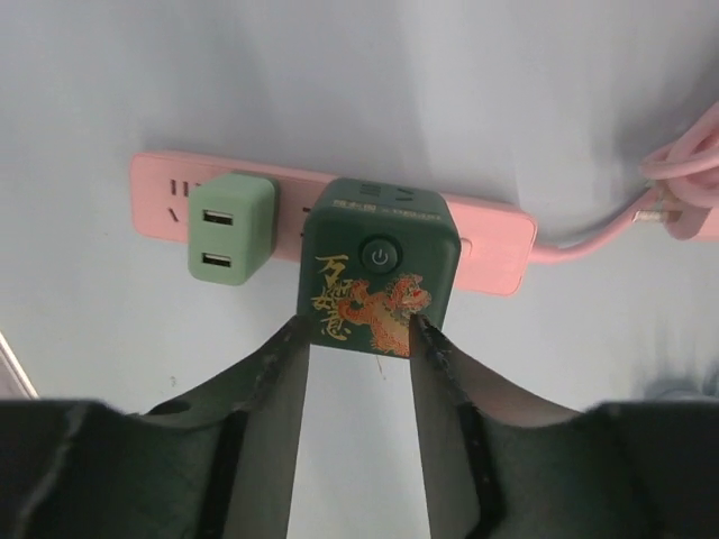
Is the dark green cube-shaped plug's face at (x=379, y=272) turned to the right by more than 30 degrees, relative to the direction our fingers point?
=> No.
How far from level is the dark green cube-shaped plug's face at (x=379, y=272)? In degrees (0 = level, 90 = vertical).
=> 10 degrees.
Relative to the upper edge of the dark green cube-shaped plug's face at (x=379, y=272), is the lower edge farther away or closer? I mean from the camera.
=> Farther away.
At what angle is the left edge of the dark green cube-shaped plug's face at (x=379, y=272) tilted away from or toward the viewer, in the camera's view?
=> Away by 11 degrees.
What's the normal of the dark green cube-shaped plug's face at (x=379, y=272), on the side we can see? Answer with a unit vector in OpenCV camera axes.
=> [-0.22, 0.24, -0.94]
